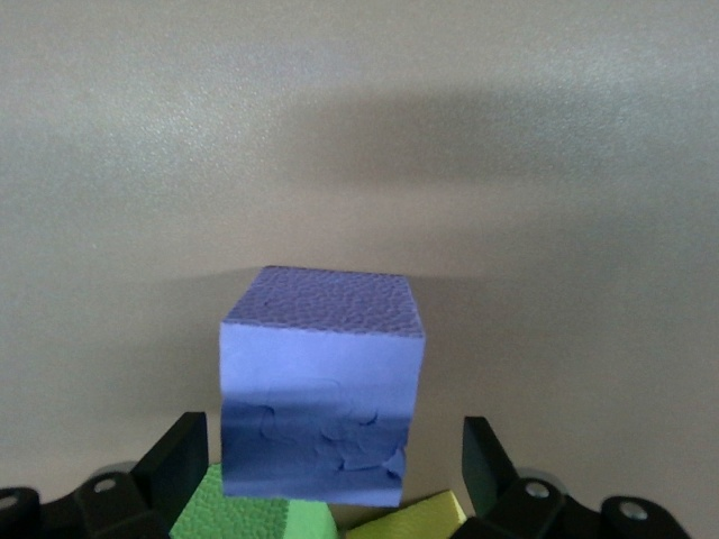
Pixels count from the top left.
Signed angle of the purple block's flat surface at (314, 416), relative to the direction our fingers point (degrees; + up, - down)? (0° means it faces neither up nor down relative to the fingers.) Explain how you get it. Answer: Normal (right, down, forward): x=0.01, y=0.28, z=-0.96
Fingers: x=0.01, y=-0.08, z=1.00
Result: -12
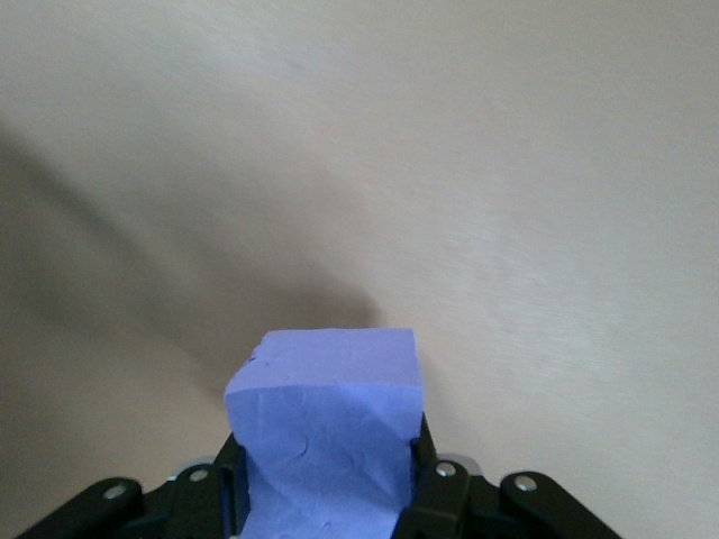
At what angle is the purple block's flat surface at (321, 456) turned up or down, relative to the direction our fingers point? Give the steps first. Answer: Normal (right, down, forward): x=-0.06, y=0.17, z=-0.98
Fingers: x=0.00, y=-0.11, z=0.99
Result: Down by 3 degrees
